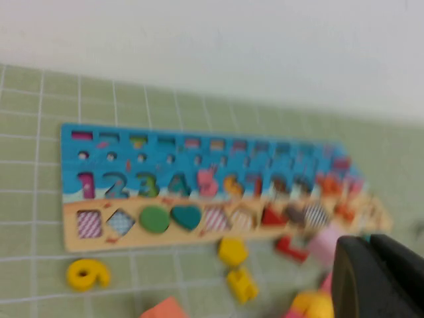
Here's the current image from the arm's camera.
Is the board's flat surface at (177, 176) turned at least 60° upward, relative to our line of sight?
no
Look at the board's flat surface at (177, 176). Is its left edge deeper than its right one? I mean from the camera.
no
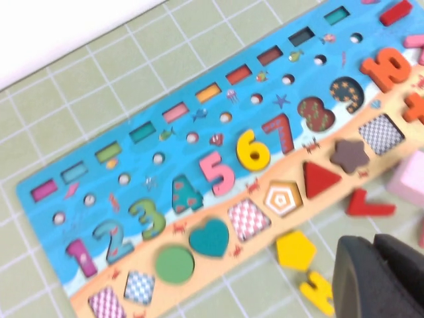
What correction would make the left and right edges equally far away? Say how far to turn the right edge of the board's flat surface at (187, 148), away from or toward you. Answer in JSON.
{"turn": "away", "degrees": 6}
